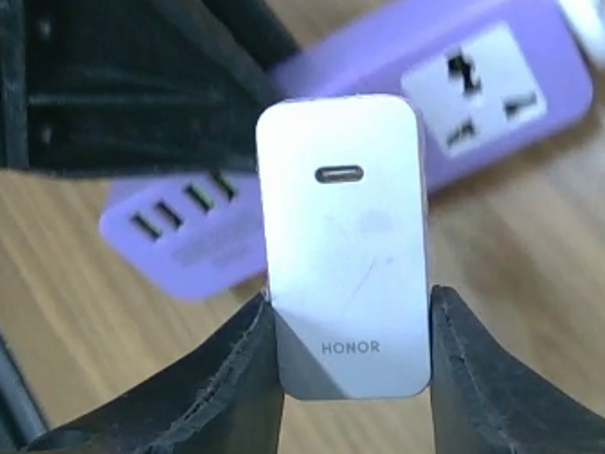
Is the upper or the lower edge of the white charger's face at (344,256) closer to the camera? The upper edge
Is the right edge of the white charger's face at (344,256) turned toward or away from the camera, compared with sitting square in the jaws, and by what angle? 1° toward the camera
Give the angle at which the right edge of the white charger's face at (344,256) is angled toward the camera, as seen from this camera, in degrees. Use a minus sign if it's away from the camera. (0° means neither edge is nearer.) 5
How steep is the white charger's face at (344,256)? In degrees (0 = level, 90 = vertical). 24°
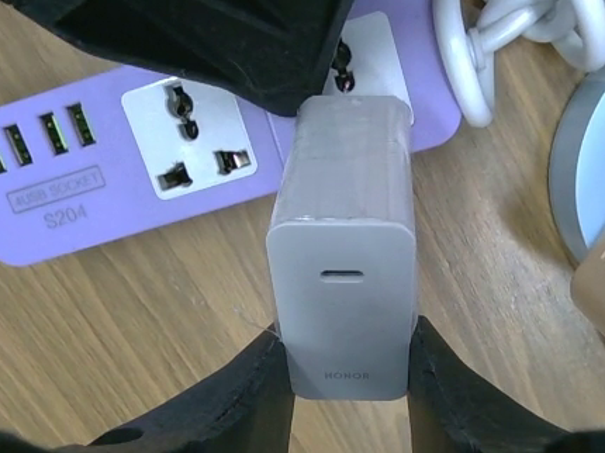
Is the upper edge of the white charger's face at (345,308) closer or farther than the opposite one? Closer
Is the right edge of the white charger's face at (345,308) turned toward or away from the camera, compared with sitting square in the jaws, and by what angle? 4° toward the camera
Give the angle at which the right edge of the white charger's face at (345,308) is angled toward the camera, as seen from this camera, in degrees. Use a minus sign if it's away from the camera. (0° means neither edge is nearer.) 8
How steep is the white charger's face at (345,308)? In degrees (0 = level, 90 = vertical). 20°
